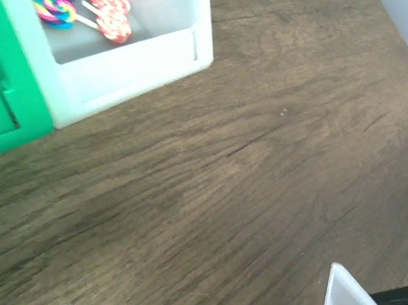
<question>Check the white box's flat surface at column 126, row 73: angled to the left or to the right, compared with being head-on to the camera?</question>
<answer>to the right</answer>
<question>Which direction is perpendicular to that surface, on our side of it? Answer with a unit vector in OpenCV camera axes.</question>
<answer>[0.72, 0.20, -0.66]</answer>
